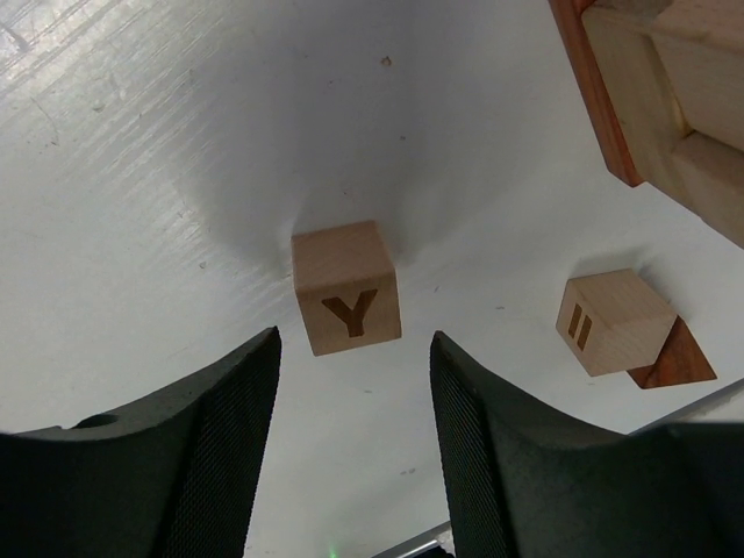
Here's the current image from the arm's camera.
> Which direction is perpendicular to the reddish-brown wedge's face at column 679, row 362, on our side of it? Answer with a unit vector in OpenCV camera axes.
[0.18, 0.59, -0.79]
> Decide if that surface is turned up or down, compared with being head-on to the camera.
down
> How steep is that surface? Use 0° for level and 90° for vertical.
1°
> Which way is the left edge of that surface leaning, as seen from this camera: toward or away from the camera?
toward the camera
